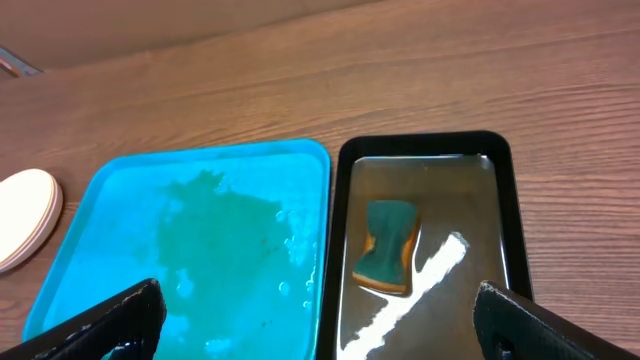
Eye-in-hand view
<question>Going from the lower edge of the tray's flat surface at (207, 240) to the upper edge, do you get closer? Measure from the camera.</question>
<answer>No</answer>
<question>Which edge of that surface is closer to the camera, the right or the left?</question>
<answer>Right</answer>
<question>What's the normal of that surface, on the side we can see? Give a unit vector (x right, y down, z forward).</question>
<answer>x=-0.26, y=-0.47, z=-0.84</answer>
